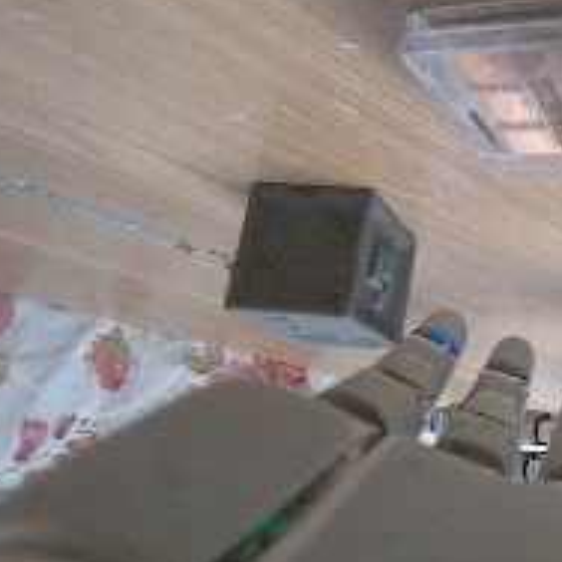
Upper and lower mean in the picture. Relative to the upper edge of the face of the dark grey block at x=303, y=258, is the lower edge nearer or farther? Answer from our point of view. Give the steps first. Normal (right, down, forward): x=-0.45, y=-0.37, z=-0.81
Result: nearer
